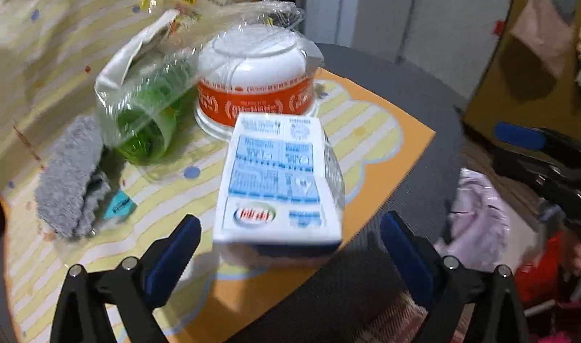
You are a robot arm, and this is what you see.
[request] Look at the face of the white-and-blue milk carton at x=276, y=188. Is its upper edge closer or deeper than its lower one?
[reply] deeper
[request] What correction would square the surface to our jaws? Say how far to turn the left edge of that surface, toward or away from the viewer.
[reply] turn it away from the viewer by 4°
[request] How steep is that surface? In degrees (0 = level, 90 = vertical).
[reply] 6°
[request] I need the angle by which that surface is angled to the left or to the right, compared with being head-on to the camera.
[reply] right by 3°
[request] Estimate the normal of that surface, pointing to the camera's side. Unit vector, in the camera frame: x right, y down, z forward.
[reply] (0.09, -0.68, -0.73)
